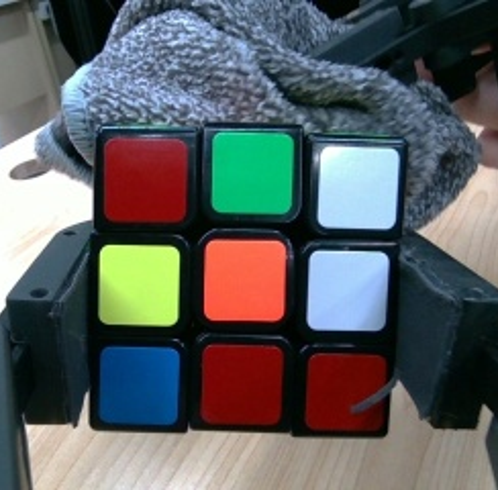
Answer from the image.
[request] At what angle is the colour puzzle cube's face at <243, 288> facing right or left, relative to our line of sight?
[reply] 4° right
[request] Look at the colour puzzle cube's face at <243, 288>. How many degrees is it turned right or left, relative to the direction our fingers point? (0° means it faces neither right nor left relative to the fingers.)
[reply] 3° left
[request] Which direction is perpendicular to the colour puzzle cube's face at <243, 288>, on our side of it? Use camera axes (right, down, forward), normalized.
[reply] (0.08, 0.06, -0.99)
